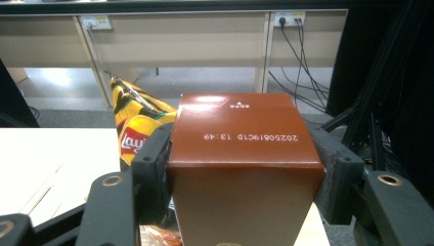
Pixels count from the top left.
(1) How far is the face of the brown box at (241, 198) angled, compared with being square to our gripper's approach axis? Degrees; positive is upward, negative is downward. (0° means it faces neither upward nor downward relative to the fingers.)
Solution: -16
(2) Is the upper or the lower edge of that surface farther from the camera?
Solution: Lower
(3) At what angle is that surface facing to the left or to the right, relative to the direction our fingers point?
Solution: 0 degrees
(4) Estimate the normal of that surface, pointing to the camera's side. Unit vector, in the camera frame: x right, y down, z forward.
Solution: (0.00, 0.56, -0.83)
